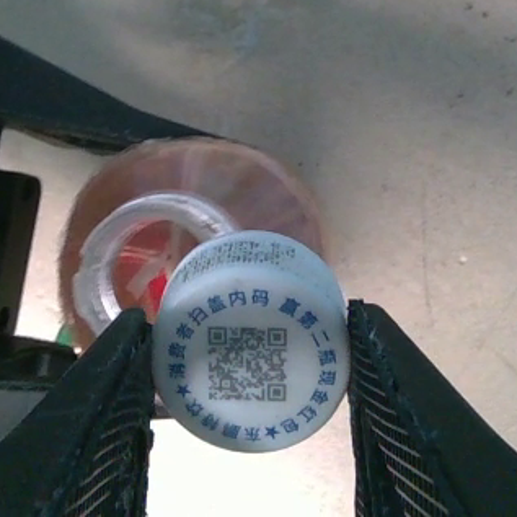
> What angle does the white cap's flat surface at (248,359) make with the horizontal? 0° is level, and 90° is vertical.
15°
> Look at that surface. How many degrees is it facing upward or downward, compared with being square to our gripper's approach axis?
Upward by 23°
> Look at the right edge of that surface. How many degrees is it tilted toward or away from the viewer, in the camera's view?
Toward the viewer by 2°
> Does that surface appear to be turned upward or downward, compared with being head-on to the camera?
Downward
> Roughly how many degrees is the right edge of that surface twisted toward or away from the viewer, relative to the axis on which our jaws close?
Toward the viewer by 1°
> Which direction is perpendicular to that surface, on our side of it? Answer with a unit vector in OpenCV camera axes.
x=-0.01, y=0.29, z=-0.96
